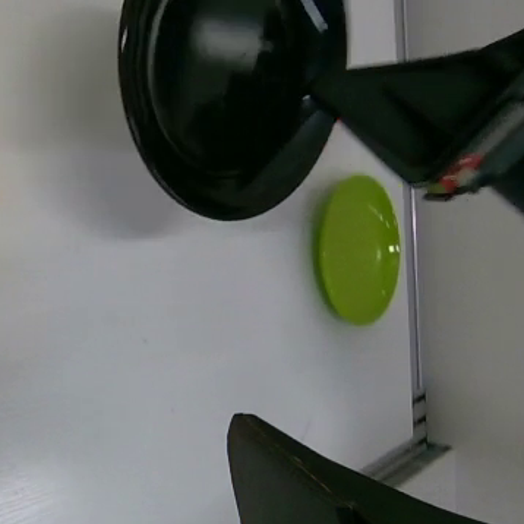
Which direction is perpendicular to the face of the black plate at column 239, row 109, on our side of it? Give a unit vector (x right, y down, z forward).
x=0.68, y=0.11, z=-0.72
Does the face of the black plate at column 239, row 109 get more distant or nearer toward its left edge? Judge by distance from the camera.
Nearer
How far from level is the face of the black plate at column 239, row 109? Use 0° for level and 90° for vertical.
14 degrees
